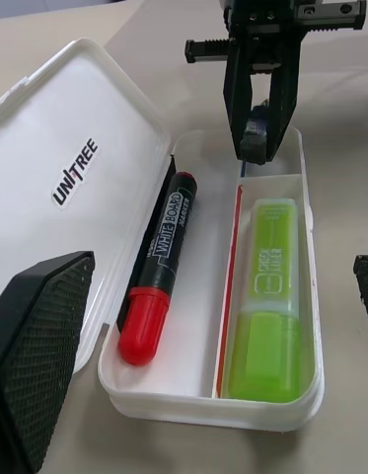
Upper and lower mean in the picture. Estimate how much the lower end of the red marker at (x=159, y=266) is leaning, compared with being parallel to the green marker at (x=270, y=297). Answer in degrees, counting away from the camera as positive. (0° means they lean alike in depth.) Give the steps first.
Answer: Ends: lower (x=131, y=364); upper (x=187, y=173)
Axis, upper to lower (right, down, forward): [-0.18, 0.73, -0.66]
Other ends: lower (x=260, y=401); upper (x=278, y=198)
Other axis, upper to lower: [-0.22, 0.70, -0.67]
Result: 1
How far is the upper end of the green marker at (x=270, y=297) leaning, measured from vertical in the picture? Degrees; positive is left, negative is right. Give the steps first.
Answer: Ends: upper (x=278, y=198); lower (x=260, y=401)
Result: -5
